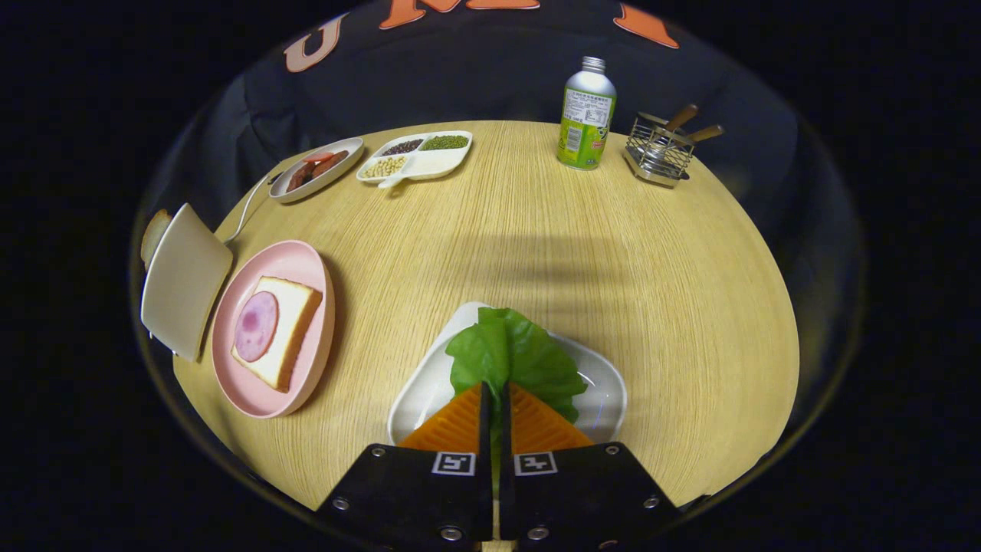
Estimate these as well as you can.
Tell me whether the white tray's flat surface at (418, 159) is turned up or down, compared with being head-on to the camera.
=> up
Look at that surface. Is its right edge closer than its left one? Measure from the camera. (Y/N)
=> Y
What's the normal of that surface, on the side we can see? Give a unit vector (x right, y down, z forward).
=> x=-0.07, y=-0.53, z=-0.85
